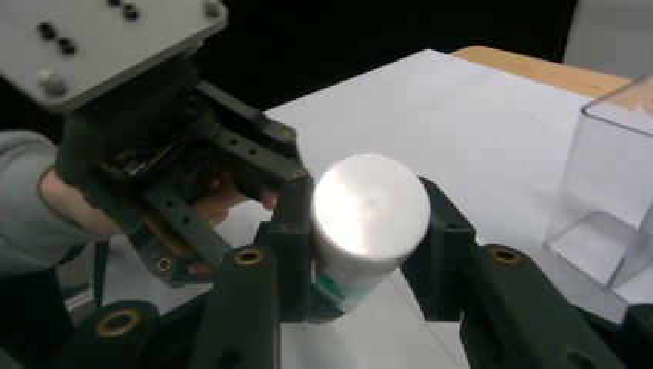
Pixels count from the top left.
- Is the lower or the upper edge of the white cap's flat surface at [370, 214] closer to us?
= the lower edge
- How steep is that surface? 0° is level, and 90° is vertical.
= 26°
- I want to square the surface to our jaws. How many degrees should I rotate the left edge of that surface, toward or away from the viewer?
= turn it 1° away from the viewer
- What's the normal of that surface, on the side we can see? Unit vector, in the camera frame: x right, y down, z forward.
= (0.03, -0.47, -0.88)
